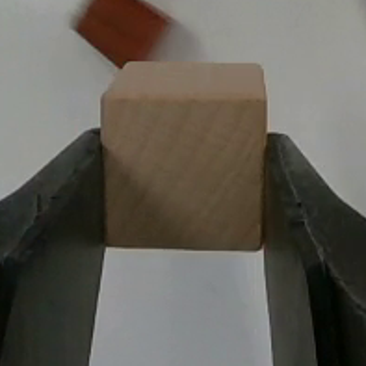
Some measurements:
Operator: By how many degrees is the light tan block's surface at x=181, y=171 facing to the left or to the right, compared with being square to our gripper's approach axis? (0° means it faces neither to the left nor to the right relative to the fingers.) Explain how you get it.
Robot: Normal (right, down, forward): (-0.05, 0.34, -0.94)
Fingers: (0.03, -0.87, 0.50)
Result: 0°
